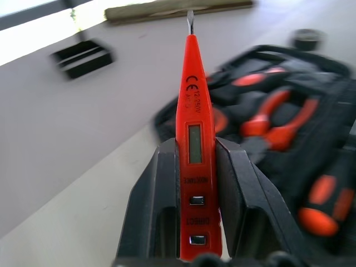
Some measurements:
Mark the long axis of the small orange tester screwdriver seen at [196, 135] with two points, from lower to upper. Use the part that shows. [201, 260] and [190, 10]
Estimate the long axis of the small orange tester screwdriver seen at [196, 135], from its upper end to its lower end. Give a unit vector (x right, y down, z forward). x=0.02, y=0.96, z=-0.28
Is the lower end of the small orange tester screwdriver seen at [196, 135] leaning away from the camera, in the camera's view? No
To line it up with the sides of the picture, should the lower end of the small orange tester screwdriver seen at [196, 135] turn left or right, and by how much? Turn it left by 3 degrees
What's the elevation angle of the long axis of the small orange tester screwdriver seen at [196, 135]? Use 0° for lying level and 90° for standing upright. 28 degrees
